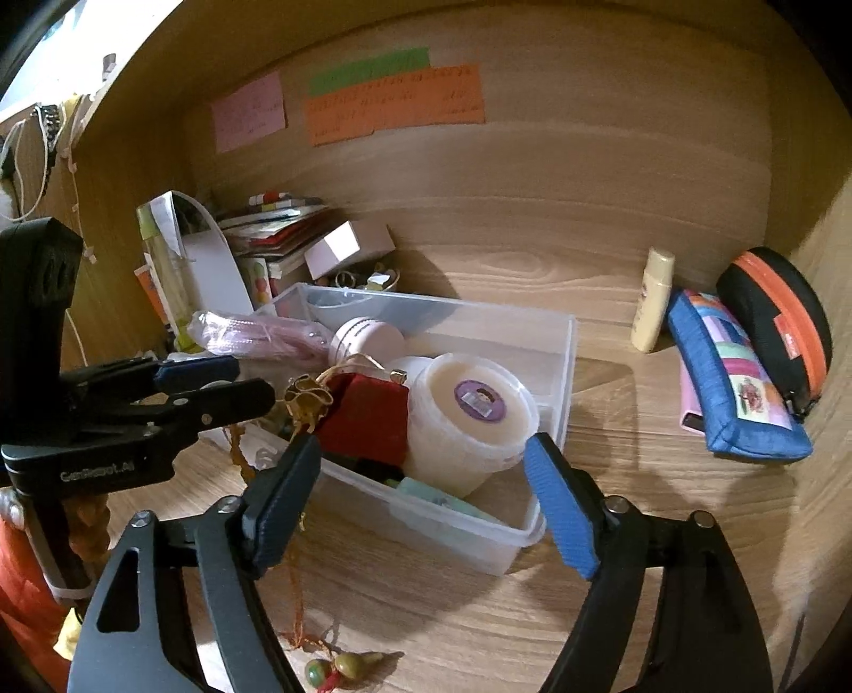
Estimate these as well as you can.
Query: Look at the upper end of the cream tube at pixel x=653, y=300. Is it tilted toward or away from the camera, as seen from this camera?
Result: toward
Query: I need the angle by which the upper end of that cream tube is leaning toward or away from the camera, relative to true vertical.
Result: toward by 1 degree
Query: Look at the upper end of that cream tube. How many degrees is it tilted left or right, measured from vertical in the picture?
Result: right by 13 degrees
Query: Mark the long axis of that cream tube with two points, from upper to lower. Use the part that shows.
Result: x=662, y=249 and x=640, y=350
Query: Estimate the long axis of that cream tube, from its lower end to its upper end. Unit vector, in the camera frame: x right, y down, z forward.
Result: x=-0.13, y=-0.81, z=-0.58
